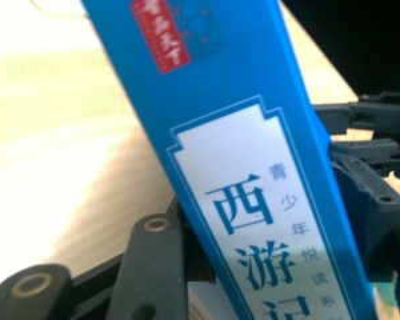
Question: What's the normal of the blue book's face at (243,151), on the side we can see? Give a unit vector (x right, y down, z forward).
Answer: x=-0.23, y=0.34, z=-0.91

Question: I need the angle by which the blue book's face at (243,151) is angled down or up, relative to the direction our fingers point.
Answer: 2° down

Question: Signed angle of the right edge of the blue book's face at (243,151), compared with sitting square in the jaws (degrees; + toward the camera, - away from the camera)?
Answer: 5

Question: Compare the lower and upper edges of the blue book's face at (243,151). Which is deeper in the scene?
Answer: lower

